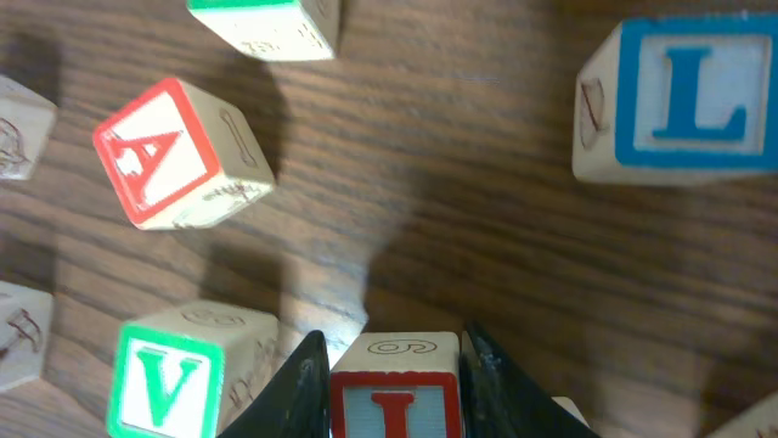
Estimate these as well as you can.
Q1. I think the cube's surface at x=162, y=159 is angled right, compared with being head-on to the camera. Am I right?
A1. No

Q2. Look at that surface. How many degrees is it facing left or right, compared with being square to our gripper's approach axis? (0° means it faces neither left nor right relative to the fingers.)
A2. 11 degrees left

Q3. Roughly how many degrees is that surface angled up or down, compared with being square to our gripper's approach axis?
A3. 24 degrees up

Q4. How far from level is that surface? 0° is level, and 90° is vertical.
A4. 1 degree

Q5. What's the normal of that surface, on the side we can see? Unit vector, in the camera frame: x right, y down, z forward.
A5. x=-0.16, y=0.01, z=-0.99

